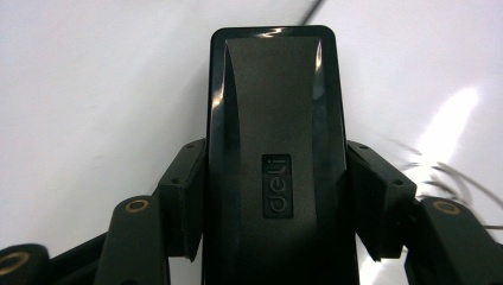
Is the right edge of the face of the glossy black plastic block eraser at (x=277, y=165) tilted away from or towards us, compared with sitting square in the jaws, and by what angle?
0°
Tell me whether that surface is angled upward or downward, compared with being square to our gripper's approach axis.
Upward
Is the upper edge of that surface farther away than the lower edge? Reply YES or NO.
YES
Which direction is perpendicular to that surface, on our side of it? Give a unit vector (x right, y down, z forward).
x=0.00, y=-0.28, z=-0.96
